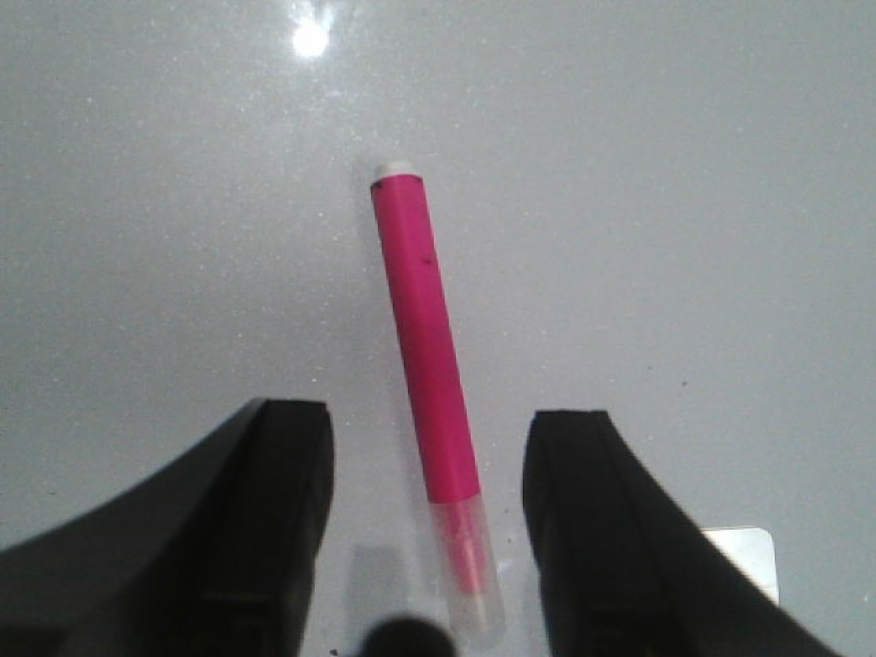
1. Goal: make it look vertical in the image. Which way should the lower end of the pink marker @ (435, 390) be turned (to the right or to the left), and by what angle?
Turn it left by 11°
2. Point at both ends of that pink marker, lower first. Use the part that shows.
(485, 642) and (390, 164)
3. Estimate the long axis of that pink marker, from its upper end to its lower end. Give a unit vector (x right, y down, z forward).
(0.20, 0.98, 0.02)
